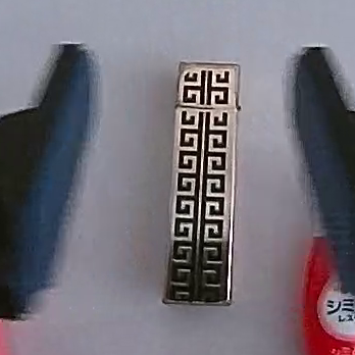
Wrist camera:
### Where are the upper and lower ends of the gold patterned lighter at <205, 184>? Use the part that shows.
<210, 62> and <199, 305>

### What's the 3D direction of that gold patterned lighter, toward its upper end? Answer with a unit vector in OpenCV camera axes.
x=0.06, y=-0.99, z=0.14

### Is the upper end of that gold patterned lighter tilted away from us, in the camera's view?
Yes

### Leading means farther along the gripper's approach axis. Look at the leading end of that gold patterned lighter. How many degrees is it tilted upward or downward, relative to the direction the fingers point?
41 degrees upward

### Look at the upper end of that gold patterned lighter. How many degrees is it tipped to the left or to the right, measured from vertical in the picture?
3 degrees to the right

